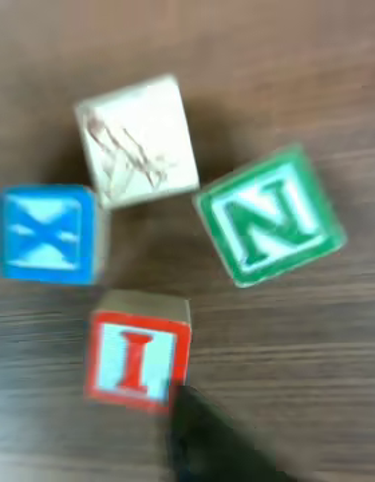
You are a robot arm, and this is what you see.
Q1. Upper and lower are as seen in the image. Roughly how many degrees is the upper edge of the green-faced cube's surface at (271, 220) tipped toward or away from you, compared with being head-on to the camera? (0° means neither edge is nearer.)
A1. toward me by 5 degrees

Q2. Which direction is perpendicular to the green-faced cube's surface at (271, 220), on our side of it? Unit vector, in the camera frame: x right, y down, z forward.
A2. [0.00, 0.12, -0.99]

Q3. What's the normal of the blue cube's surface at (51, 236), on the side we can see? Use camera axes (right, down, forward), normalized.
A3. [0.02, 0.12, -0.99]

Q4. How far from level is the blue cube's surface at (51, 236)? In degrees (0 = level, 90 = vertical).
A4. 1 degree

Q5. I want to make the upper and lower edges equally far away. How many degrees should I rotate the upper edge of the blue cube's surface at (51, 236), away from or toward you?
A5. turn it away from me by 7 degrees

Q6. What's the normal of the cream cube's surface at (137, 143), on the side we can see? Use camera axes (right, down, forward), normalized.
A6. [0.02, 0.16, -0.99]

